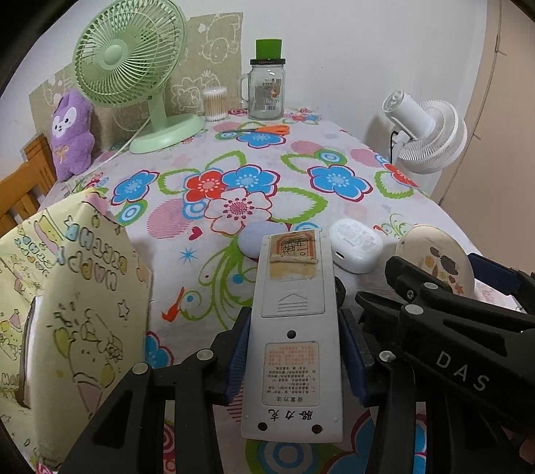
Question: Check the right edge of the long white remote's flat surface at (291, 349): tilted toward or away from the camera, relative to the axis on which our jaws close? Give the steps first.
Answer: Normal (right, down, forward): (-0.28, -0.69, -0.66)
Line between the fingertips: (0.99, 0.00, -0.10)
Result: toward

